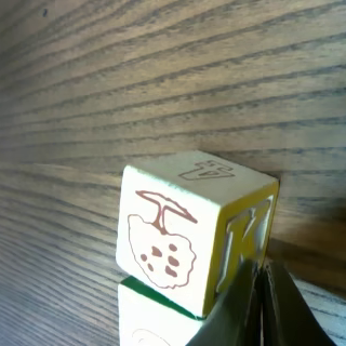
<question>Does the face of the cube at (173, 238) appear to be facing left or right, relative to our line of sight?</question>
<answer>left</answer>
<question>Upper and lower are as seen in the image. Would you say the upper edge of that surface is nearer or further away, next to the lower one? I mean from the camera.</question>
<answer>nearer</answer>
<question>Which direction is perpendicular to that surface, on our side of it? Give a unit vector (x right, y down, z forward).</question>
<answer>[-0.67, 0.15, -0.73]</answer>
